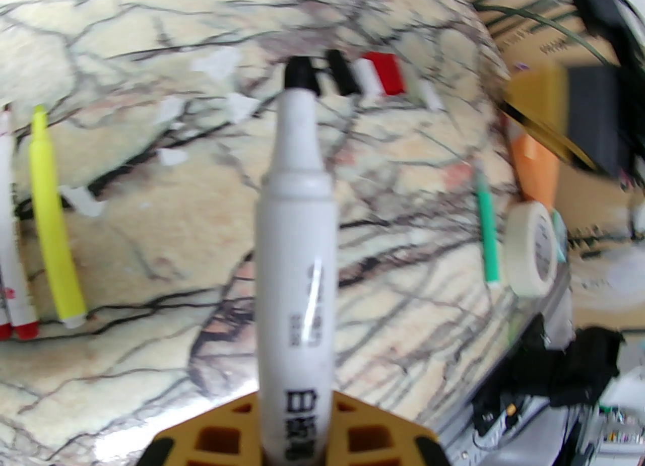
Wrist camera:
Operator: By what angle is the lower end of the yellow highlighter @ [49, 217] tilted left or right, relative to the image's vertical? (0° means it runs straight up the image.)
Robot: 10° right
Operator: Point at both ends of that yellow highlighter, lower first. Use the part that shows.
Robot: [77, 326] and [40, 105]
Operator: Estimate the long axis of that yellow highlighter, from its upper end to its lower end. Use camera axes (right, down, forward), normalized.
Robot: x=0.27, y=0.96, z=0.04
